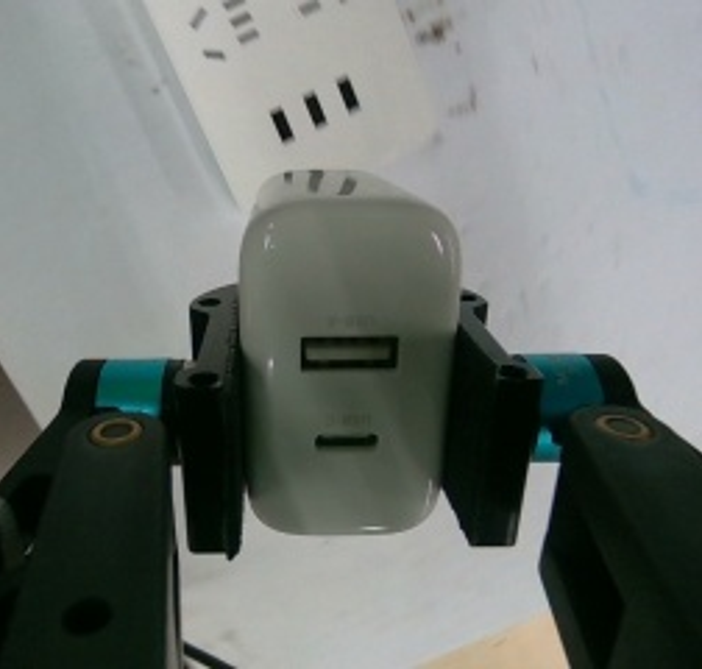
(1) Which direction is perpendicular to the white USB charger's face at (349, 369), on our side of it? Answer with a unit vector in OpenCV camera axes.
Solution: (0.13, 0.31, -0.94)
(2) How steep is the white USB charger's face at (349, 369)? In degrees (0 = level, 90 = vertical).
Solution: 4°.
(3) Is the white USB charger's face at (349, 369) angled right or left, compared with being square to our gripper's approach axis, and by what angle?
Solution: 0°.
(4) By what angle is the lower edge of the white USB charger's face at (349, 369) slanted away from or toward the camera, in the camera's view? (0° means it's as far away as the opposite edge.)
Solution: 21° away.
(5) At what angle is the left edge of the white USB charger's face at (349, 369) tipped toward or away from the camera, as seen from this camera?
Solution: 8° toward.
